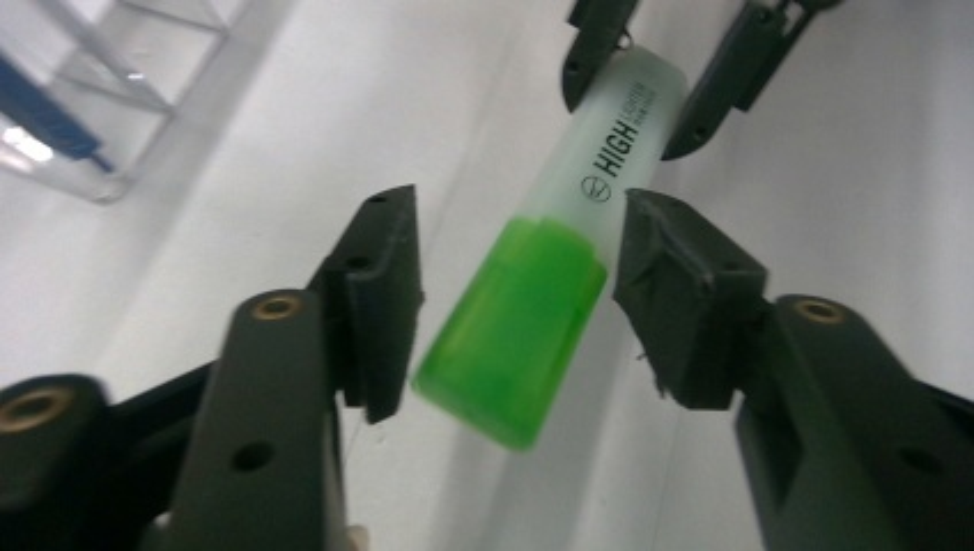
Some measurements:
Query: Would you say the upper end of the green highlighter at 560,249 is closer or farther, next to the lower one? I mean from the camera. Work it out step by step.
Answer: Ends: upper 653,54; lower 473,428
Axis, lower to upper (right, down, forward): [0.42, -0.75, 0.50]
Result: Farther.
